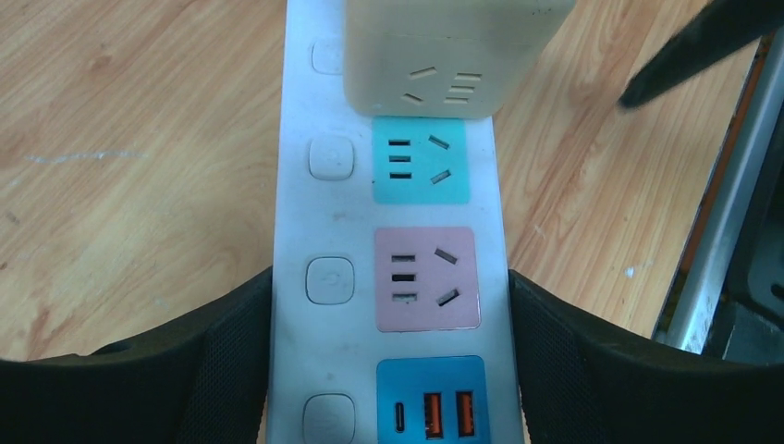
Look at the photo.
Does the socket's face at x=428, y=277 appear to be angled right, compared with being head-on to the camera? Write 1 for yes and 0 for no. 1
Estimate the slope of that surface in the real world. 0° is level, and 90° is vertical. 1°.
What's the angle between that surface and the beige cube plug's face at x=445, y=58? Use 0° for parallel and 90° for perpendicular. 89°.
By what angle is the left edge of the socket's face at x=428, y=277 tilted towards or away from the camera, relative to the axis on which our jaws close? Towards by 6°.
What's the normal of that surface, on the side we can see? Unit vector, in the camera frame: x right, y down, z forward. (0.09, -0.27, -0.96)
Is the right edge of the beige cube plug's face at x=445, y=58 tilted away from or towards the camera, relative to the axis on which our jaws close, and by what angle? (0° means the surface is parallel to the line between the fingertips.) 0°.
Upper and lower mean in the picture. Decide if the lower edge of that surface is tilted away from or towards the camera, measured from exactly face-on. Away.
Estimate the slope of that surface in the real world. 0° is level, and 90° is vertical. 88°.
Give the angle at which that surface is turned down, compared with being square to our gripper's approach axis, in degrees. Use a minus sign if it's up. 24
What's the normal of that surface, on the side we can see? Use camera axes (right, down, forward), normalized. (-0.02, 0.96, -0.29)
